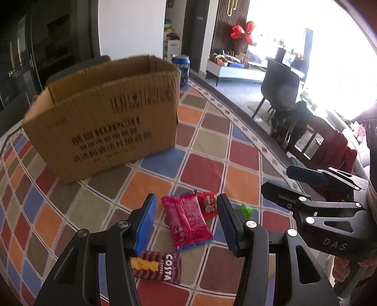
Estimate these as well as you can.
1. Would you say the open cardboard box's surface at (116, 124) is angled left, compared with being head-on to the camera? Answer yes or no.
no
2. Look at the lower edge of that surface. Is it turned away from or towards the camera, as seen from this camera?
away from the camera
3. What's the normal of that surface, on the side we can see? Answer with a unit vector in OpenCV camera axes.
(0.46, 0.72, -0.53)
